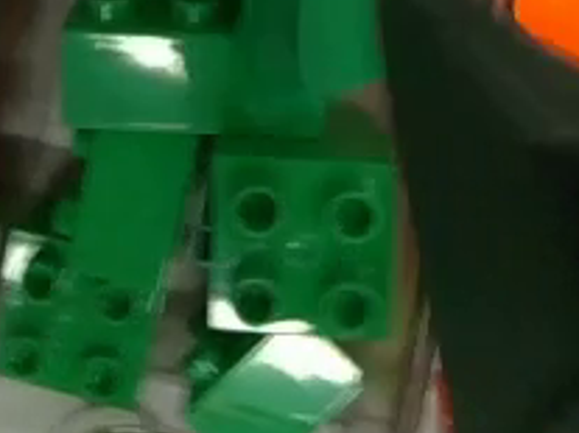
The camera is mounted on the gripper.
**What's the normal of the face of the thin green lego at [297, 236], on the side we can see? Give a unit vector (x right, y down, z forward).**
x=-0.08, y=0.34, z=-0.94

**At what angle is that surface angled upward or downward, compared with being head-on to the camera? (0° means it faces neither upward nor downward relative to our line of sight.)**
downward by 21 degrees

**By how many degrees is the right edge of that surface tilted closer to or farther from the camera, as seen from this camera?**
closer to the camera by 4 degrees

